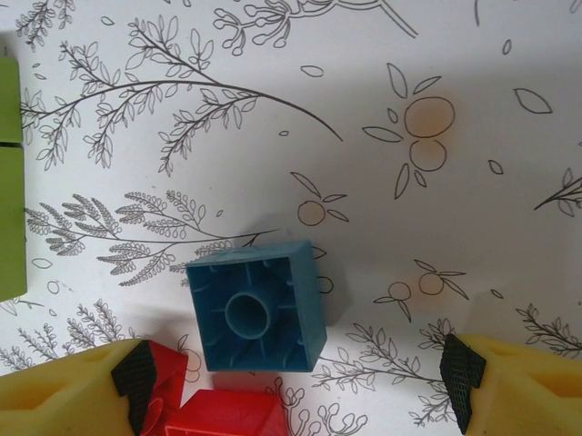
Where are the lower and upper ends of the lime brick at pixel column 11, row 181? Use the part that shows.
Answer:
column 14, row 299 and column 8, row 58
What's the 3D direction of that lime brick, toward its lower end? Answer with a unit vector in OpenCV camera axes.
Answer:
(-0.11, 0.98, 0.16)
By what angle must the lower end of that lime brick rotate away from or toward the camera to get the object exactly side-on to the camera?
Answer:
turn it toward the camera by 7 degrees
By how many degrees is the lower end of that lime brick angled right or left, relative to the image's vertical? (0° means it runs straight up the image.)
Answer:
right by 1 degree
